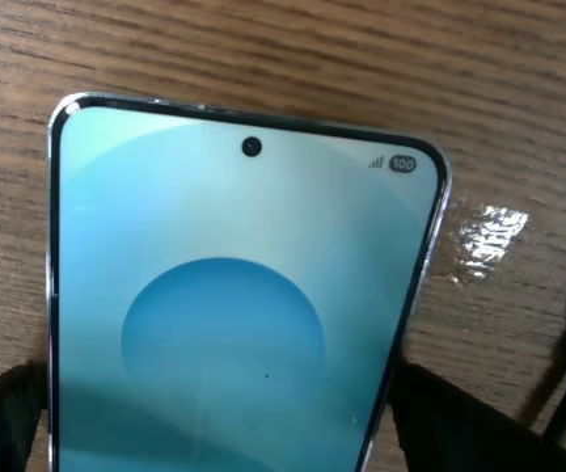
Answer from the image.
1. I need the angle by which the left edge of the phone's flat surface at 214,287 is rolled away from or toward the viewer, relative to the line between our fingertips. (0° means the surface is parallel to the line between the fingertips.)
1° toward.
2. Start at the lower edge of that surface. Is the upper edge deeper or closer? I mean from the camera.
Closer.
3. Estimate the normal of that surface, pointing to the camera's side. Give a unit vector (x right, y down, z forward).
[0.15, 0.29, -0.94]
